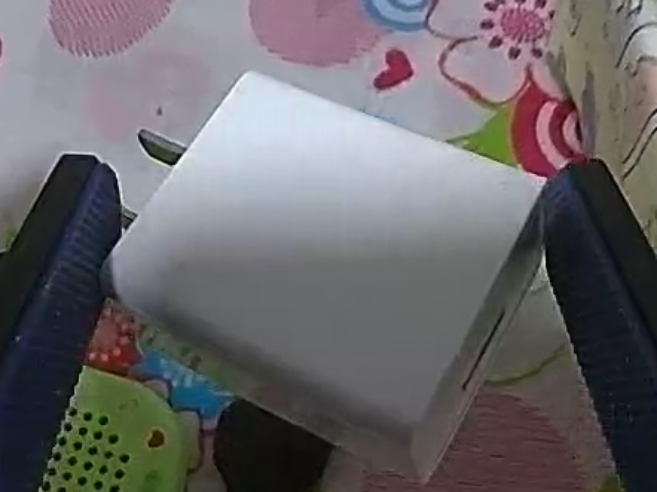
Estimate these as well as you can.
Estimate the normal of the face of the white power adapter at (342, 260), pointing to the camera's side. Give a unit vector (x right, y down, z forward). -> (-0.14, -0.38, -0.92)
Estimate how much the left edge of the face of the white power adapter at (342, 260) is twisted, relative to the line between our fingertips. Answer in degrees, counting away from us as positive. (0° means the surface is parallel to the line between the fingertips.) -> 8
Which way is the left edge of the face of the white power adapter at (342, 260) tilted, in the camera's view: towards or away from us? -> away
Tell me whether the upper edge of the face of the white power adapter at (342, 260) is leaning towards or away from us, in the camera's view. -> away
